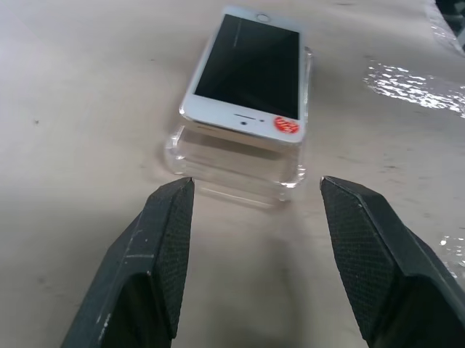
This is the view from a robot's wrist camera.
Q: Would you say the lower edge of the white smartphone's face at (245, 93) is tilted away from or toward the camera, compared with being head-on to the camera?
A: toward
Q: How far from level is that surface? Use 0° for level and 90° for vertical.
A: 1°
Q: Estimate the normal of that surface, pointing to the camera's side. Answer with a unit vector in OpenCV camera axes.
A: (0.15, -0.59, -0.79)
